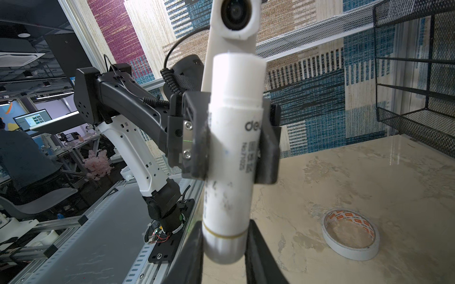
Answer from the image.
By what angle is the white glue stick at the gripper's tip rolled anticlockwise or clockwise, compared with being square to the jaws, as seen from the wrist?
5° clockwise
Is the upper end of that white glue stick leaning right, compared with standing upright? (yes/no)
yes
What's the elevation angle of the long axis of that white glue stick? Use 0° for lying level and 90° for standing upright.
65°
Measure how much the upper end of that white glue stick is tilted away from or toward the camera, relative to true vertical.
10° away from the camera
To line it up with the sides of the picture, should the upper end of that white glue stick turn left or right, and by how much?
turn it 5° left
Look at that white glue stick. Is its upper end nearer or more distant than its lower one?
nearer
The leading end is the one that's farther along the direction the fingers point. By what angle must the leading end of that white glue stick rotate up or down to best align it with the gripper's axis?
turn it 73° down
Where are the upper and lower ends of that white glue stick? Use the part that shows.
(241,53) and (222,263)
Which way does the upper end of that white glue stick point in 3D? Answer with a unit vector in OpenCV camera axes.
(0.09, -0.98, -0.18)
